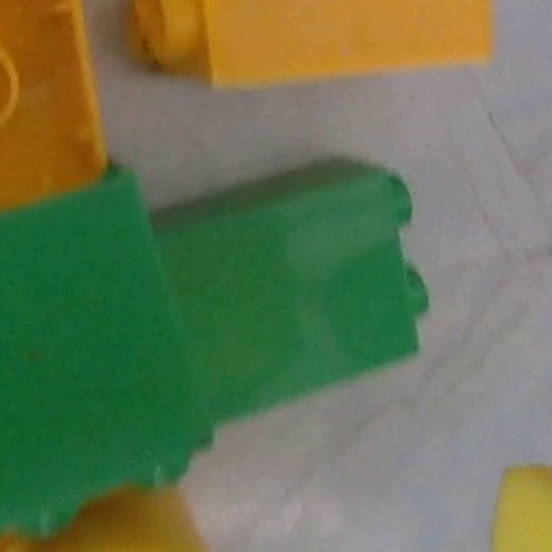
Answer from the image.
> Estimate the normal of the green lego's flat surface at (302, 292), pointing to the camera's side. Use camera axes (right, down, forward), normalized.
(0.35, 0.26, -0.90)
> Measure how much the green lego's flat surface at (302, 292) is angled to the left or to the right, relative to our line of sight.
To the right by 23°.
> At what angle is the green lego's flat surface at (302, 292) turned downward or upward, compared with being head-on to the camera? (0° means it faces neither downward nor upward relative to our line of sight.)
Downward by 17°.
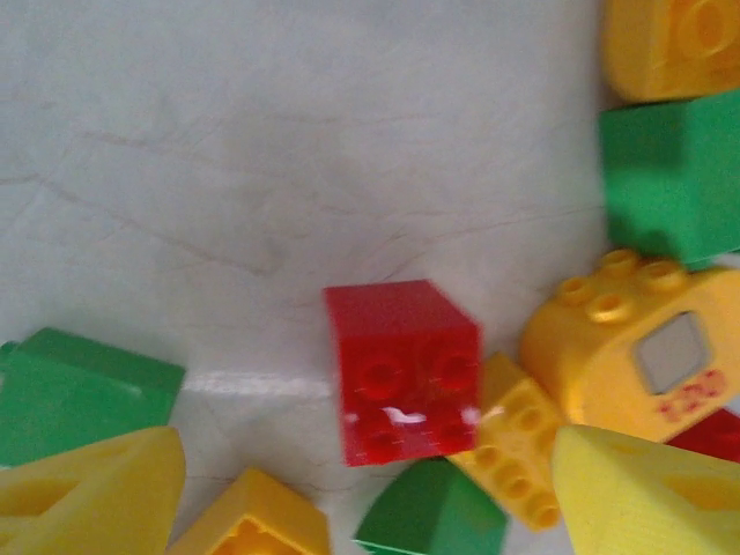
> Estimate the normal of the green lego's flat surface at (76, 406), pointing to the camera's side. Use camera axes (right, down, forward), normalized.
(0.18, 0.24, -0.95)
